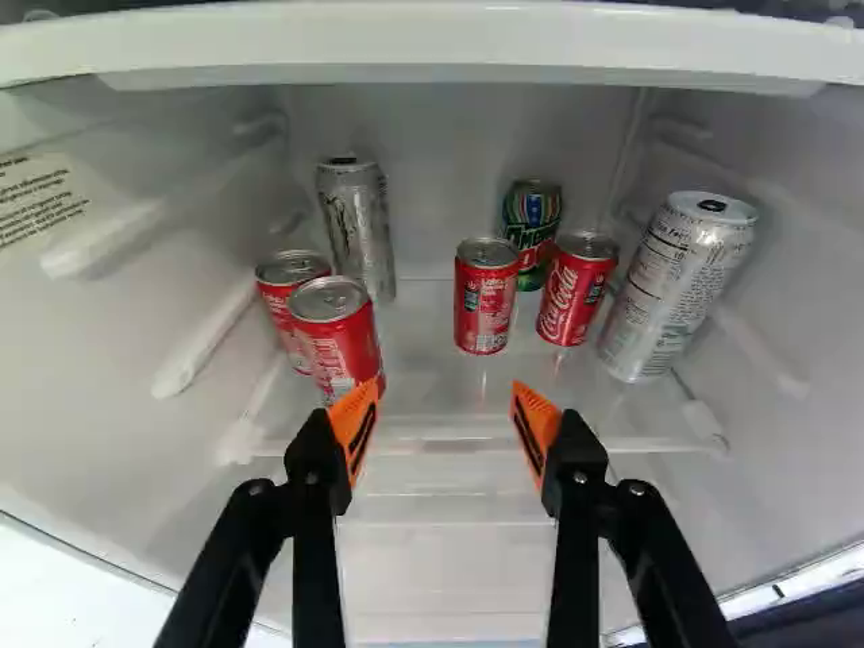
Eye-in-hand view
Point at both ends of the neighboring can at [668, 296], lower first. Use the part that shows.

[621, 379] and [723, 195]

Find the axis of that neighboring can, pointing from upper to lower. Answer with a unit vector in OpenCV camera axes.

[-0.01, 0.79, 0.61]

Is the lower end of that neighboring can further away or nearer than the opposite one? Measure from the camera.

further away

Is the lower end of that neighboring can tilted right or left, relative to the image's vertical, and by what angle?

29 deg left

